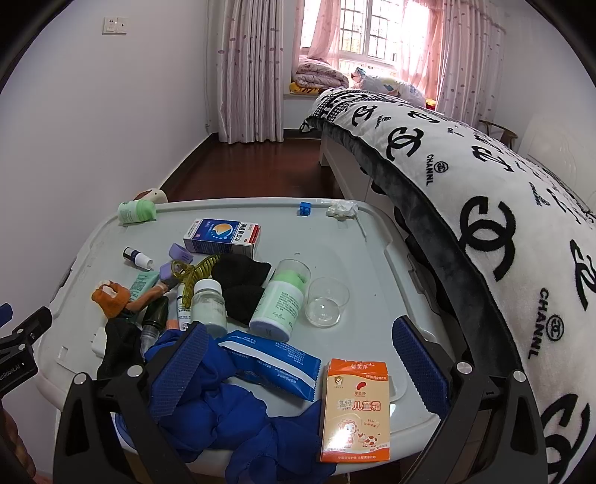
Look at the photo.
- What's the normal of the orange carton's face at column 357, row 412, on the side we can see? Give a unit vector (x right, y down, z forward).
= (0.09, -0.82, -0.57)
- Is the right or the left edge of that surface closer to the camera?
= left
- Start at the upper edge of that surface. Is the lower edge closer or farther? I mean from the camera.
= closer
